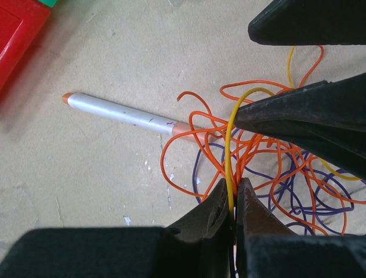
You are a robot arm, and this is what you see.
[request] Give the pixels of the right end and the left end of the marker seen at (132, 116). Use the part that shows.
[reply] (189, 133) and (62, 96)
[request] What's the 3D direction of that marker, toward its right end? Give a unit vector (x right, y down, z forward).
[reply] [0.92, 0.28, -0.27]
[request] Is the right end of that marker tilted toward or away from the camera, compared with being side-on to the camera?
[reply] toward
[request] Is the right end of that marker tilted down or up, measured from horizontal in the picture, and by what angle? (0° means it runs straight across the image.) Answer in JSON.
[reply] {"direction": "down", "degrees": 16}
